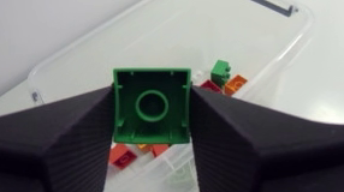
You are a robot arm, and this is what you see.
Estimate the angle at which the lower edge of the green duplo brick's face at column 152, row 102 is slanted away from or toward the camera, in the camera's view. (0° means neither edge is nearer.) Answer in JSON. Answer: {"direction": "away", "degrees": 13}
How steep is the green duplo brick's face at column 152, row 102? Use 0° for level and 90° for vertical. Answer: 49 degrees
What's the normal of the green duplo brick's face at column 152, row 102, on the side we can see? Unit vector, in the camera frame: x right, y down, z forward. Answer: [0.06, 0.19, -0.98]
